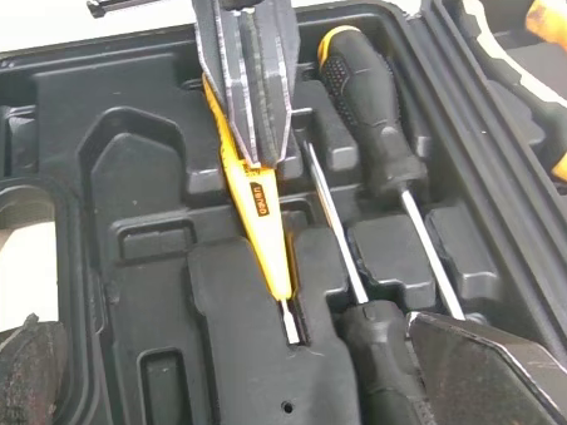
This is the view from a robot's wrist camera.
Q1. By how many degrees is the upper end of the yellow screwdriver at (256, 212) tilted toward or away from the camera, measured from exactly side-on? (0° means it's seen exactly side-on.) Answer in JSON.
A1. {"direction": "away", "degrees": 31}

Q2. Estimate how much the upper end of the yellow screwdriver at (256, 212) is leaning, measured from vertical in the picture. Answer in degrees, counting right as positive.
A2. -21

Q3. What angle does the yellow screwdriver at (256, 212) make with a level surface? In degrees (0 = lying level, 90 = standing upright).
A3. 4°

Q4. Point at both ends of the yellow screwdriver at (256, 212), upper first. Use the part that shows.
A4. (205, 77) and (305, 341)

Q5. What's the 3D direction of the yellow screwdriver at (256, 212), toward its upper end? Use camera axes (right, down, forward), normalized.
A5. x=-0.34, y=-0.82, z=0.46

